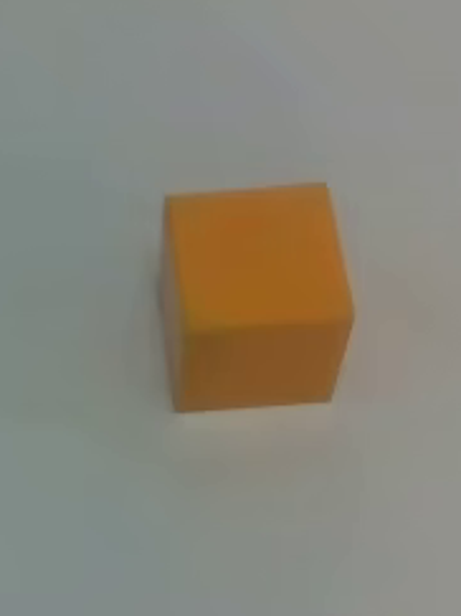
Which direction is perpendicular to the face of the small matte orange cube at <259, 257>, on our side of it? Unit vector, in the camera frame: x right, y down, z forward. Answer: [0.07, -0.54, -0.84]
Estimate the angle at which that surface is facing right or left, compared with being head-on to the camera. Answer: Right by 6 degrees
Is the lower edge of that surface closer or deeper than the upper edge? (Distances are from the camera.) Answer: Closer
